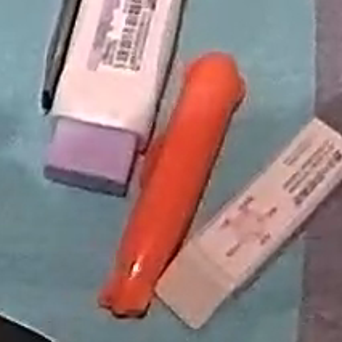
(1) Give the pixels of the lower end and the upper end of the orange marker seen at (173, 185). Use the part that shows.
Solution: (117, 315) and (222, 53)
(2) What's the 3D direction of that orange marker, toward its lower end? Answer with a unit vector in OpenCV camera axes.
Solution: (-0.33, 0.86, -0.39)
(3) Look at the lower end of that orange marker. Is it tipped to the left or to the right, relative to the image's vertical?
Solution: to the left
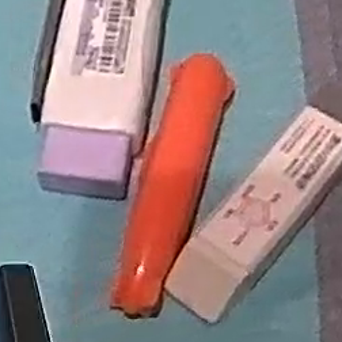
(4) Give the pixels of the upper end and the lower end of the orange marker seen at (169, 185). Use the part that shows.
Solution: (209, 53) and (125, 315)
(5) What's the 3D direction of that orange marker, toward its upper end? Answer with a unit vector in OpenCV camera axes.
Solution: (0.27, -0.85, 0.46)
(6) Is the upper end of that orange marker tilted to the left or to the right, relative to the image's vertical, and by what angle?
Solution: to the right by 18 deg
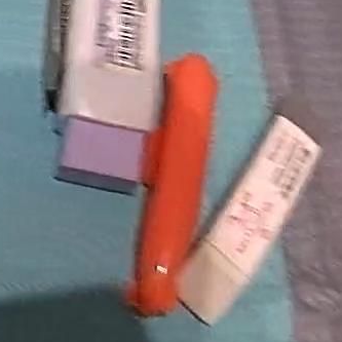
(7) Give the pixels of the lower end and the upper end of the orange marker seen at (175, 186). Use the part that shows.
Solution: (145, 317) and (193, 53)
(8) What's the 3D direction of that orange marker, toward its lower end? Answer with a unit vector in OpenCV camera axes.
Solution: (-0.16, 0.89, -0.42)
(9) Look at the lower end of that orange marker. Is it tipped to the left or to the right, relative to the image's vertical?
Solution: to the left
